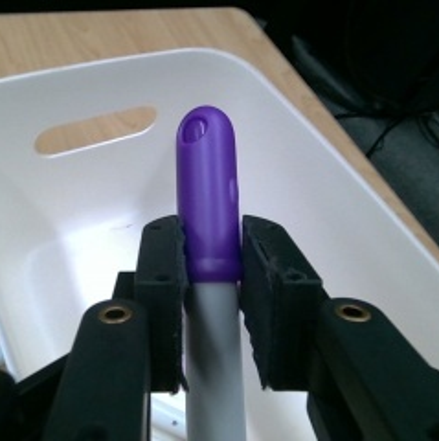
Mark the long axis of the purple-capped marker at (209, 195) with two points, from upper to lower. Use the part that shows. (202, 107) and (216, 281)
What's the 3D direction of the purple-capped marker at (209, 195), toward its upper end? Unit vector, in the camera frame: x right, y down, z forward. x=-0.08, y=-0.95, z=0.30
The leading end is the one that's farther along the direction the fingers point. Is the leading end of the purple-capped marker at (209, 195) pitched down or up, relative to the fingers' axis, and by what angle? up by 54°
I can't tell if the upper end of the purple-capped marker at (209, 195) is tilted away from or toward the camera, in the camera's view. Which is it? away from the camera
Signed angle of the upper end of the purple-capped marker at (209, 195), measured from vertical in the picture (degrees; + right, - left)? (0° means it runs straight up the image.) -4
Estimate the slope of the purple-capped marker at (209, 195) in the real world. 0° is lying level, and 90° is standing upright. 15°
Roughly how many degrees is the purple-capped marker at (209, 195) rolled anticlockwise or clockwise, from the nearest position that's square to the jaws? anticlockwise by 3°
